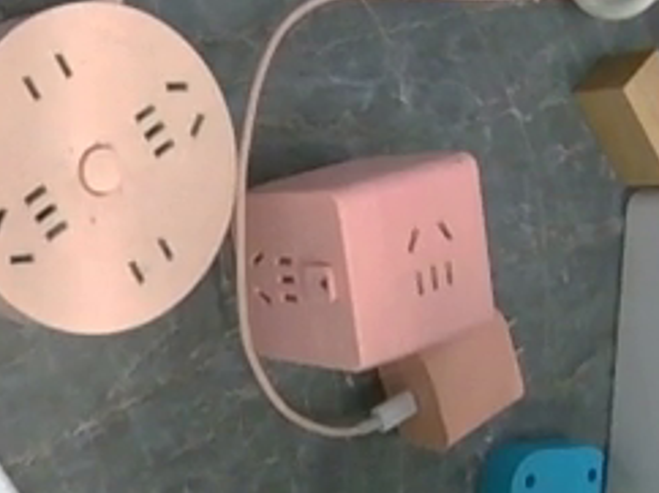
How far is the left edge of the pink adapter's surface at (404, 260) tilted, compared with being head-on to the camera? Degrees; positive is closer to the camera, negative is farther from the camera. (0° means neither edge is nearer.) 43
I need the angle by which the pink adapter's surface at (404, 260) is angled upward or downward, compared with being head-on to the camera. downward by 6°
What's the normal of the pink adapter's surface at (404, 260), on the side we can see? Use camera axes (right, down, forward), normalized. [0.64, 0.06, -0.77]
